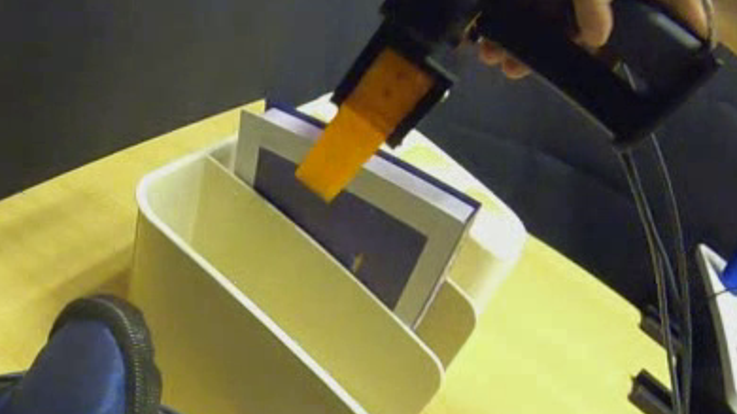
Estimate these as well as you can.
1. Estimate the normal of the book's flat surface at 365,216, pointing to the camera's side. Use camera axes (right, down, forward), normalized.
(-0.40, 0.41, -0.82)
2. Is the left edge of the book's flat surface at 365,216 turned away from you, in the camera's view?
yes
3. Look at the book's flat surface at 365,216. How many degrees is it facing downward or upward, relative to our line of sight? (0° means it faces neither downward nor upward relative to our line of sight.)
down by 28°
